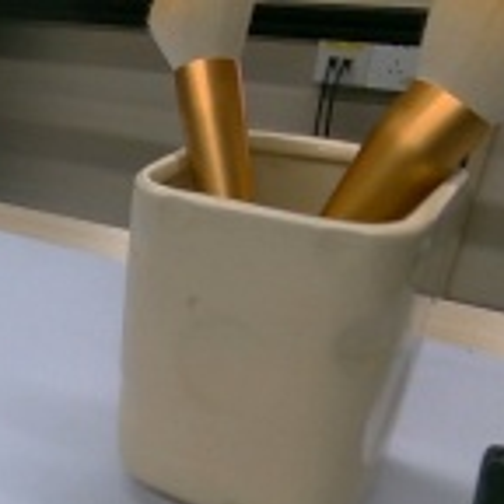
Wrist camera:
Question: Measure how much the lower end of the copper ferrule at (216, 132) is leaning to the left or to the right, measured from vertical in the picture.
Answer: 9° to the right.

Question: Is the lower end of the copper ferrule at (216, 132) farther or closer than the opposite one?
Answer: Closer.

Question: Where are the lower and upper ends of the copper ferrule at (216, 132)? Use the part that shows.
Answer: (227, 203) and (205, 57)

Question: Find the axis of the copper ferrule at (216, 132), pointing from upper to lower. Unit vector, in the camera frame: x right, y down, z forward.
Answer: [0.17, 0.98, -0.11]

